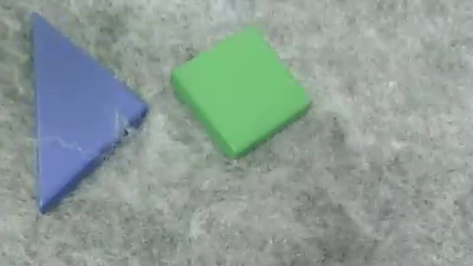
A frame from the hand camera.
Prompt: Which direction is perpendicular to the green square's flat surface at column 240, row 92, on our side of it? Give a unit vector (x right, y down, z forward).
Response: x=0.21, y=-0.44, z=-0.87

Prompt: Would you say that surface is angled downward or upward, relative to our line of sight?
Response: Up

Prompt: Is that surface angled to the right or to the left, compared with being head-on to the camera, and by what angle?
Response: 15° right

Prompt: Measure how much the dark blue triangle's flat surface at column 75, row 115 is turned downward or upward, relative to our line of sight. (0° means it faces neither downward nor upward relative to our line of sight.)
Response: 28° up

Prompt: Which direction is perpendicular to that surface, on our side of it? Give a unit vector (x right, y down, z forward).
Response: x=0.24, y=-0.44, z=-0.87

